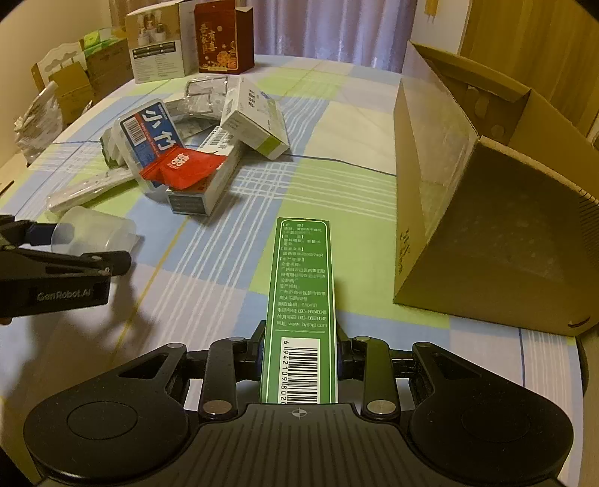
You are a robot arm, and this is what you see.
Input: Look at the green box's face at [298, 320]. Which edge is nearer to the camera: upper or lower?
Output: lower
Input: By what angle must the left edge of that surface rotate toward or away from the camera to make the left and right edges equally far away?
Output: turn it away from the camera by 1°
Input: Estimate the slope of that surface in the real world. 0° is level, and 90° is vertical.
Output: 3°
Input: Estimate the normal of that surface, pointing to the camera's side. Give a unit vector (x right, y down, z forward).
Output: x=0.01, y=-0.66, z=-0.75
